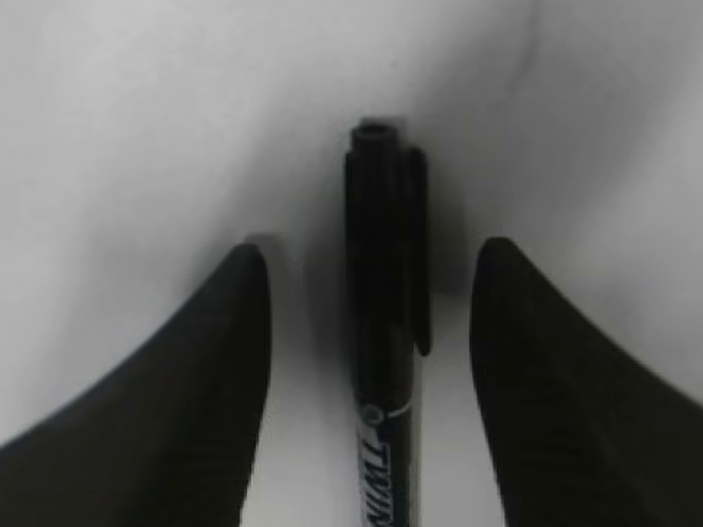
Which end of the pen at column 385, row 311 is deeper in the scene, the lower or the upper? the lower end
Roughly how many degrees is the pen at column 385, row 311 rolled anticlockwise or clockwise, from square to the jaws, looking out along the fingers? 0 degrees
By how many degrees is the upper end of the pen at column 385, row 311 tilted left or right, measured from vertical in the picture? 0 degrees
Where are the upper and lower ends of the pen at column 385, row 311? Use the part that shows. column 387, row 123 and column 384, row 526
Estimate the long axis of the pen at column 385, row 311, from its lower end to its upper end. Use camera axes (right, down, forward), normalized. (-0.01, -0.89, -0.46)
